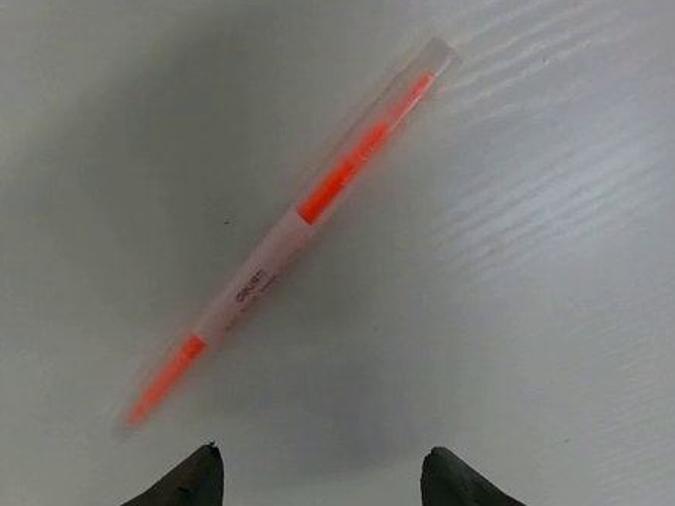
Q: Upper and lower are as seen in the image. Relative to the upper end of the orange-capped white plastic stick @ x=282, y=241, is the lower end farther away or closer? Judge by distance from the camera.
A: farther away
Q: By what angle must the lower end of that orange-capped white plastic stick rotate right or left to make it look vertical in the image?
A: turn it right by 40°
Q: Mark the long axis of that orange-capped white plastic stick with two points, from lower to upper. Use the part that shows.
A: x=131, y=425 and x=446, y=44
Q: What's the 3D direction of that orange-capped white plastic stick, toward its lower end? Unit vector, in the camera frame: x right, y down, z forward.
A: (-0.64, 0.71, 0.28)
